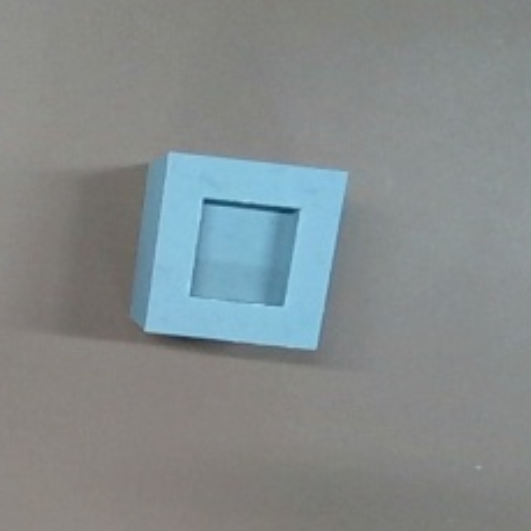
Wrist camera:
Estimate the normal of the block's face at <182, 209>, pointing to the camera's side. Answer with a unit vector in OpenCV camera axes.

[0.25, 0.05, -0.97]

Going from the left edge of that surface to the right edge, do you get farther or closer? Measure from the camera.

Farther

